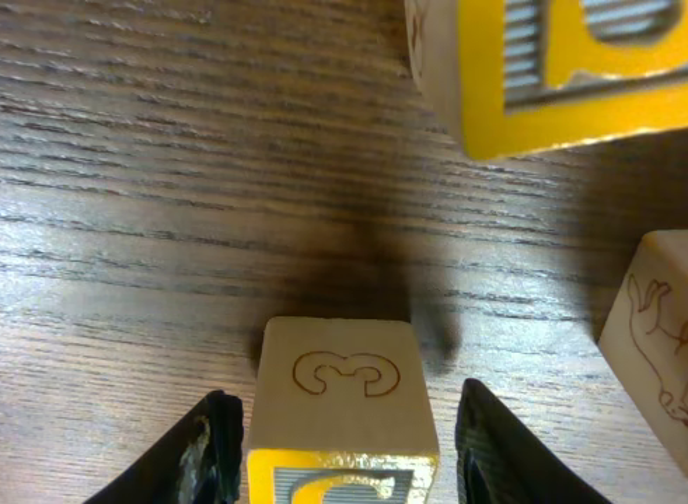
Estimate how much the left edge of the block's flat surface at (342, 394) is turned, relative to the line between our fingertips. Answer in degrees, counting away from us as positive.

-3

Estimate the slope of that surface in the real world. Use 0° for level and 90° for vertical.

89°

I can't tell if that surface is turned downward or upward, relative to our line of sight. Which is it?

upward

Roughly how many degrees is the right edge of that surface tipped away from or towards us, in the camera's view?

5° away from us

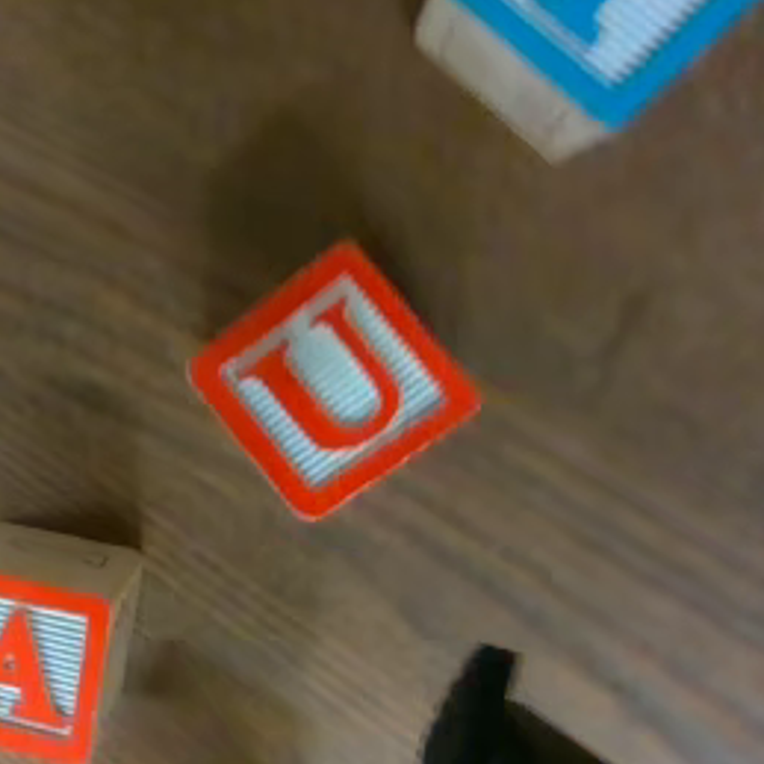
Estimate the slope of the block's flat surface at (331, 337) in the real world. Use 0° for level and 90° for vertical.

3°

